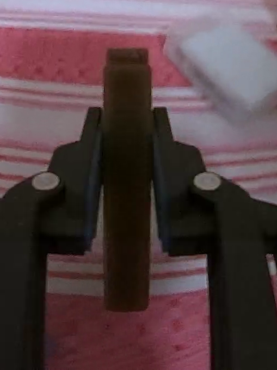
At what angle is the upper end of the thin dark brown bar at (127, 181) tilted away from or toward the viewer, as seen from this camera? Toward by 9°.
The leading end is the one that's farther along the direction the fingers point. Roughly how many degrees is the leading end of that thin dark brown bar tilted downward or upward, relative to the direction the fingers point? Up by 57°.
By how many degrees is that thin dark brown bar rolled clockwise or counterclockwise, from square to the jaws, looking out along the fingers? CW by 1°.
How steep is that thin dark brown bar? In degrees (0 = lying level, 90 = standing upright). 33°.
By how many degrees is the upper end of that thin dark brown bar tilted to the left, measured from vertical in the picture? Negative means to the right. -1
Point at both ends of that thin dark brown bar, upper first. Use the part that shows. (128, 48) and (125, 312)
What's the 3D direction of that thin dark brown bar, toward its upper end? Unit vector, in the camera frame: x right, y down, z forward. (0.01, -0.99, -0.14)
